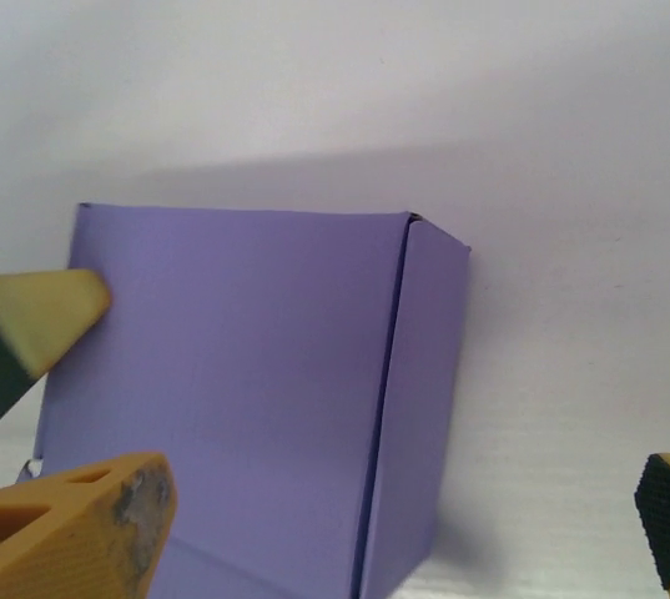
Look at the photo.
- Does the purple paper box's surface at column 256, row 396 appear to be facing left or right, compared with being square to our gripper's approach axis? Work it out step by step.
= Normal (right, down, forward): [-0.57, -0.10, -0.82]
Fingers: [0.13, -0.44, 0.89]
Result: Left
